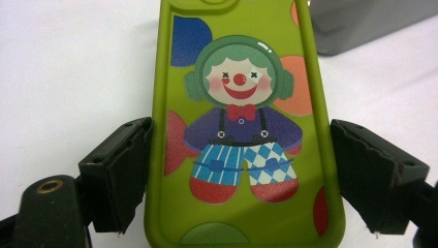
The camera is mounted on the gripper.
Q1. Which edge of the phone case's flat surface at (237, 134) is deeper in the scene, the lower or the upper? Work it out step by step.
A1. Normal (right, down, forward): [0.00, -0.29, -0.96]
Result: the upper edge

